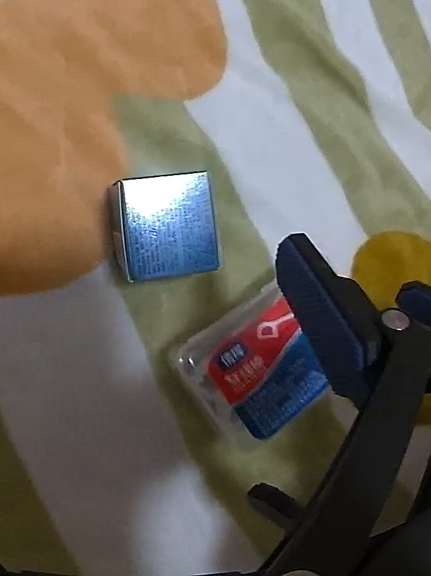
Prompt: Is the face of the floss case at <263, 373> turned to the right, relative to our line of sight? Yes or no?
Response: yes

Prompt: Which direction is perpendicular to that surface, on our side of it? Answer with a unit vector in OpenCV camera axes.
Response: (0.35, -0.14, -0.93)

